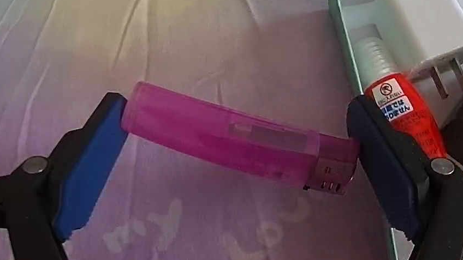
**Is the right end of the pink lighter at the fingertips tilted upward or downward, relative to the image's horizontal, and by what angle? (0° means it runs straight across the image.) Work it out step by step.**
Ends: right (355, 173); left (125, 102)
Result: 17 degrees down

